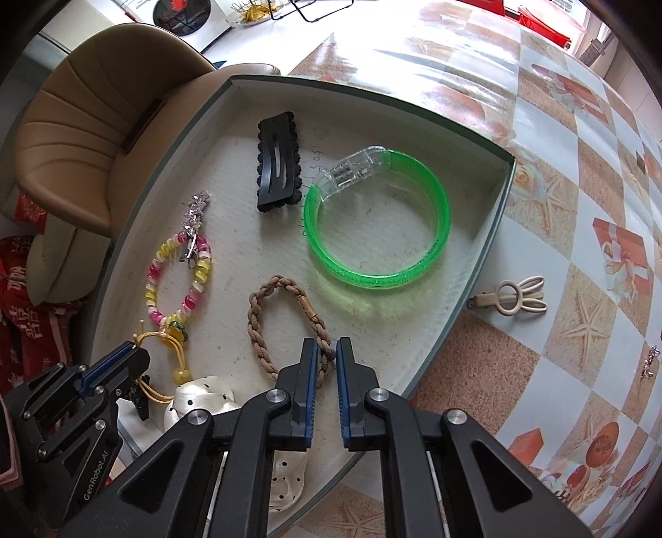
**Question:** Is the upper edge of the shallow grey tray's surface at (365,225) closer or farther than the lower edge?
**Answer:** farther

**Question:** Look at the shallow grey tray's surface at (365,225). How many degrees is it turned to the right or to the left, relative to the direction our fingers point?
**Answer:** 14° to the left

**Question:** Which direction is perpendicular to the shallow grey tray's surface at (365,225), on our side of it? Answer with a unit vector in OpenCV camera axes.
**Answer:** x=-0.21, y=-0.16, z=-0.96

